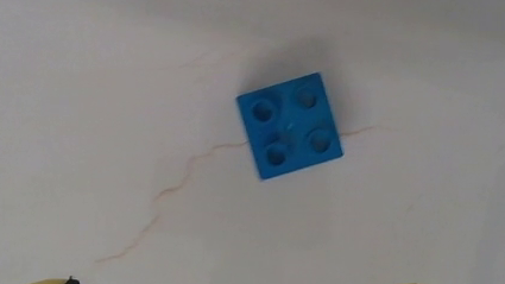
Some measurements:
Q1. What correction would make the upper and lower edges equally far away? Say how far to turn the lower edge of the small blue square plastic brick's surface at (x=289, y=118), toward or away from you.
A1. turn it toward me by 5 deg

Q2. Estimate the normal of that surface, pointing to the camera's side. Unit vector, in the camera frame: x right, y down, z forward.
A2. (-0.07, 0.13, -0.99)

